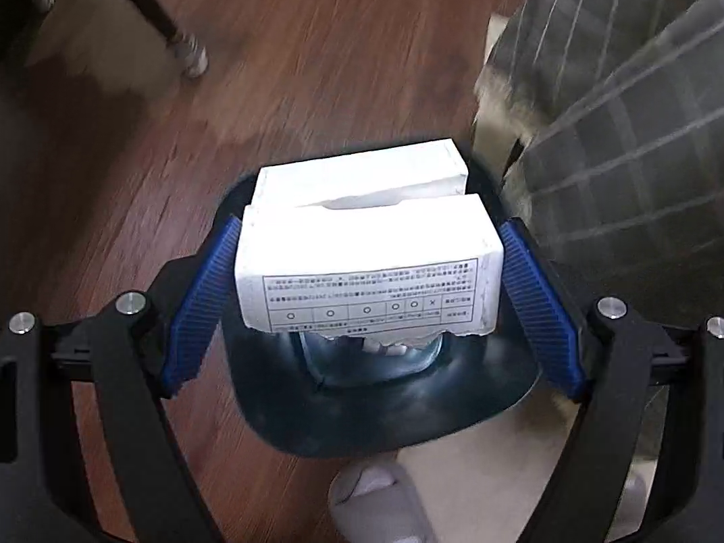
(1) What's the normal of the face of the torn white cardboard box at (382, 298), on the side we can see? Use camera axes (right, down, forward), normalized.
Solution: x=0.09, y=0.49, z=-0.86
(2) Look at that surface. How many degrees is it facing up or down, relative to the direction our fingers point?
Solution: Up by 8 degrees.
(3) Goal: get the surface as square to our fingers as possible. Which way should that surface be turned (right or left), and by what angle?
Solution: Turn it left by 6 degrees.
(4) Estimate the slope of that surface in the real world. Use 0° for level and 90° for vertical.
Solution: 39 degrees.
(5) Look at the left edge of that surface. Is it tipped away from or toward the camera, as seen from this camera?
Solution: Toward the camera.
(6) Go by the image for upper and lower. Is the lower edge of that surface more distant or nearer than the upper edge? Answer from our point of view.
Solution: More distant.
